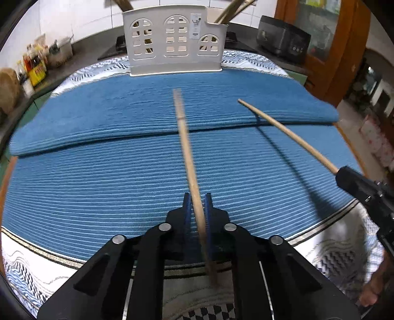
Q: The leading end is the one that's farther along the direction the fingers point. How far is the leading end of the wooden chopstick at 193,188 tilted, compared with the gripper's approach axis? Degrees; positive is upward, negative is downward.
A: 43
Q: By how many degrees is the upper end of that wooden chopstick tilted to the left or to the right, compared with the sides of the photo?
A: 11 degrees left
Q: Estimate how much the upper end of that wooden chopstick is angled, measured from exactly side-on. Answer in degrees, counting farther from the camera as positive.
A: 33
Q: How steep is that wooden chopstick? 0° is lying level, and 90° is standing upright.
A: 1 degree
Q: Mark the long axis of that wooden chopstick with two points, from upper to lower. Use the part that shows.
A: 176,88 and 213,285
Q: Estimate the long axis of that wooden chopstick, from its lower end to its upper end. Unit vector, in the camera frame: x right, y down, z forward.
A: (-0.18, -0.84, 0.51)
